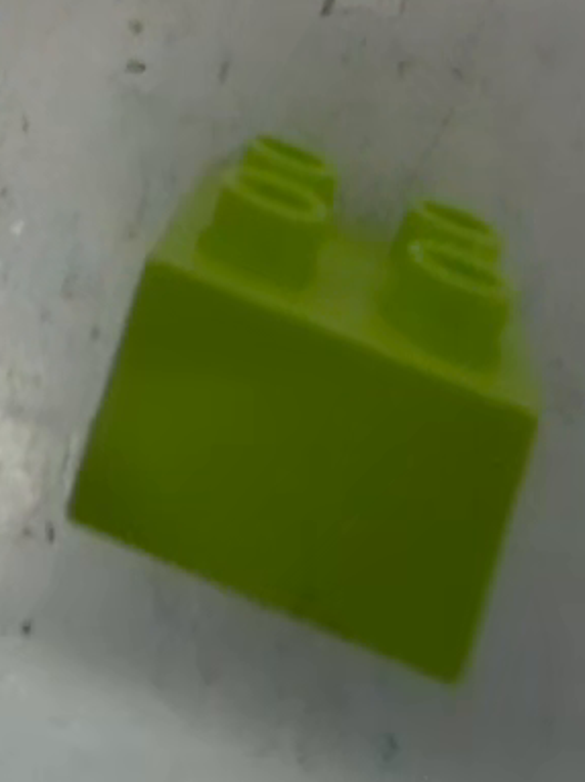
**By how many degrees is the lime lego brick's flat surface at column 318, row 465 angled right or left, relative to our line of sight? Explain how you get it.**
Normal (right, down, forward): x=-0.09, y=0.38, z=-0.92
Result: left by 4 degrees

